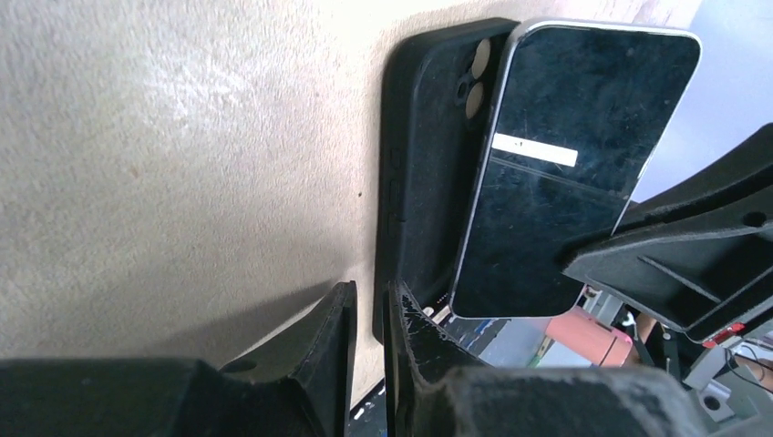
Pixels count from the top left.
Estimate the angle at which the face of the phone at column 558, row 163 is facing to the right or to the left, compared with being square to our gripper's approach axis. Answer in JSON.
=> {"direction": "right", "degrees": 1}
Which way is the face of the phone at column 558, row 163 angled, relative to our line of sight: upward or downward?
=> Down
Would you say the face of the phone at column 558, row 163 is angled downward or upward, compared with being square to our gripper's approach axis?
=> Up
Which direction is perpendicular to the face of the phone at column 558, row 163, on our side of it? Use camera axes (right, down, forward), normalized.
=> (0.01, 0.57, -0.82)
